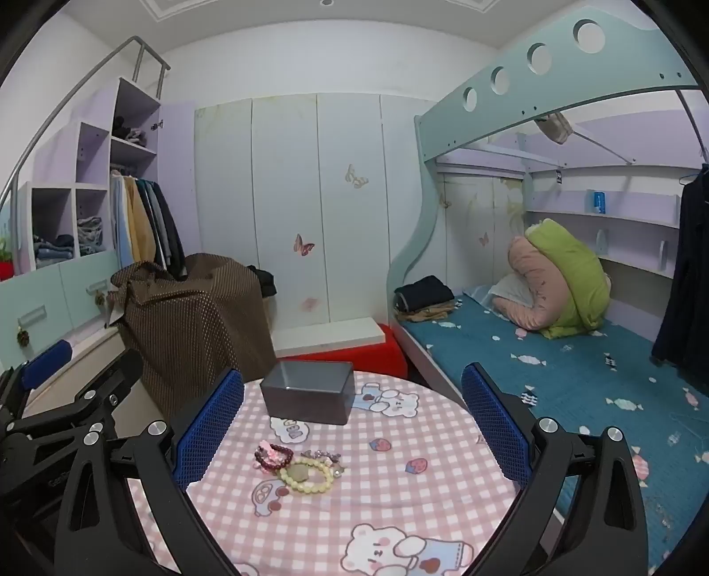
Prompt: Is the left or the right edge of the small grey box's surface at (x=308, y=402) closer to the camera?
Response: The right edge.

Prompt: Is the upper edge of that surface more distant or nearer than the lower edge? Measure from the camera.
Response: Nearer.

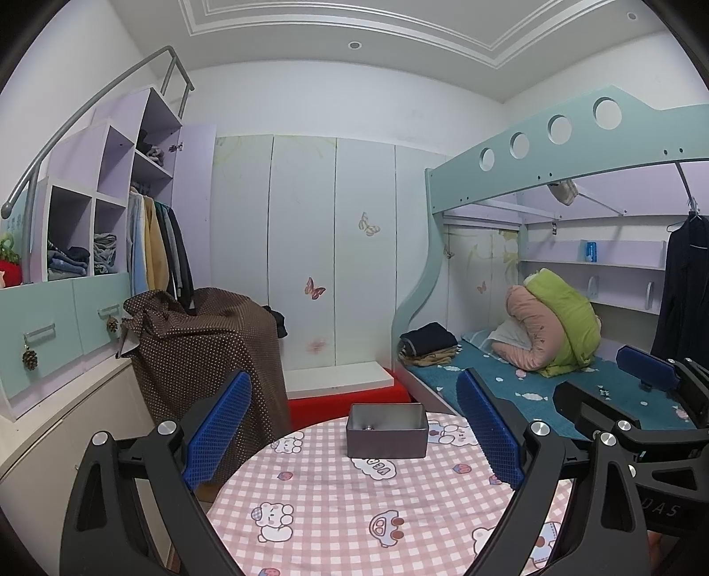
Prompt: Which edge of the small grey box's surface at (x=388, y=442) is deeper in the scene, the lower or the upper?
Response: The lower edge.

